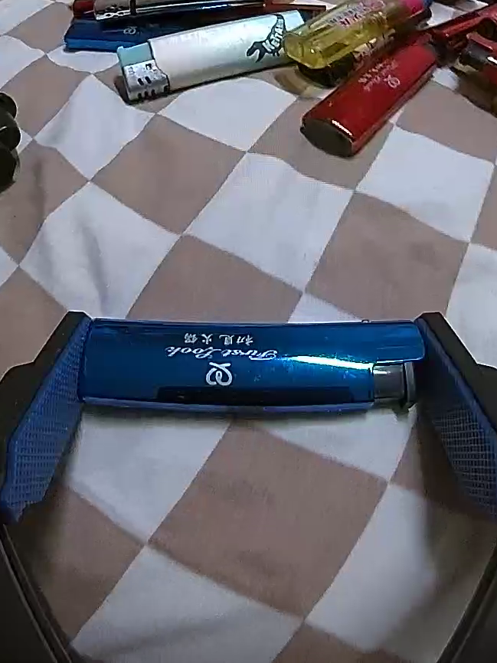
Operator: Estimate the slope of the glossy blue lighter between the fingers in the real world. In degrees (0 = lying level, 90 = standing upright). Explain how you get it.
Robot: Ends: left x=79, y=361; right x=425, y=362
Axis, right to left (right, down, forward): [-1.00, 0.00, 0.01]
Up: [-0.05, -0.35, -0.93]
Result: 2°.
